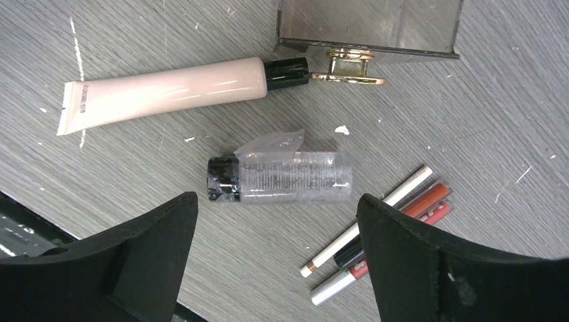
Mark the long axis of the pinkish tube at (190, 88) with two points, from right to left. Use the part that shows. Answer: (307, 67) and (48, 113)
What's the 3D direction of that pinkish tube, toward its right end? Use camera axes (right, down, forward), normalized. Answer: x=0.98, y=-0.18, z=0.03
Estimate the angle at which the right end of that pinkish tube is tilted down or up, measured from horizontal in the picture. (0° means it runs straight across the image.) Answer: 10 degrees up.
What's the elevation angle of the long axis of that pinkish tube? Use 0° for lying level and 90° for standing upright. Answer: 1 degree.
